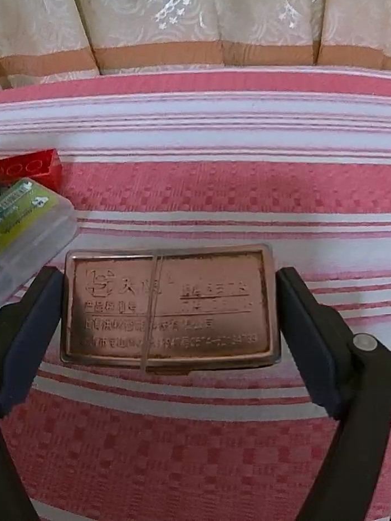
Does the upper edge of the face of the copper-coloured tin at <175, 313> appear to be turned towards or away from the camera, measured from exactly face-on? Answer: away
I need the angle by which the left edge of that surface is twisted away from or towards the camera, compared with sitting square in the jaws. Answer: 9 deg away
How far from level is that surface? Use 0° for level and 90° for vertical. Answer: 15 deg
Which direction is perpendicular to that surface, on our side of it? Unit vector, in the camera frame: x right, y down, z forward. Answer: [-0.07, -0.37, -0.93]
